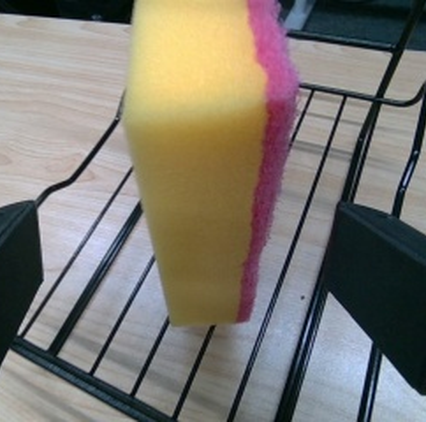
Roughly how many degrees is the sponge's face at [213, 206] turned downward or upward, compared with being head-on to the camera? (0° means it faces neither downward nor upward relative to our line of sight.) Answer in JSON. {"direction": "down", "degrees": 54}
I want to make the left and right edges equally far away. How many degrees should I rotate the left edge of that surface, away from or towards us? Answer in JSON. {"turn": "away", "degrees": 4}
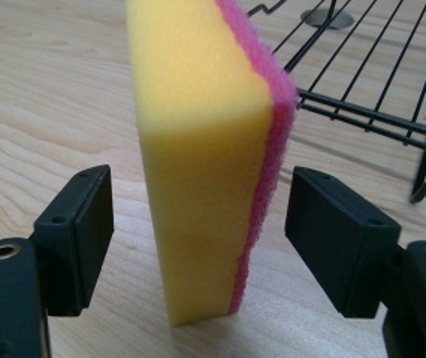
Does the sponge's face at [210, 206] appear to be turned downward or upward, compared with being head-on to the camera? Down.
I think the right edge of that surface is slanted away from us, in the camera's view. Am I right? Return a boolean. True
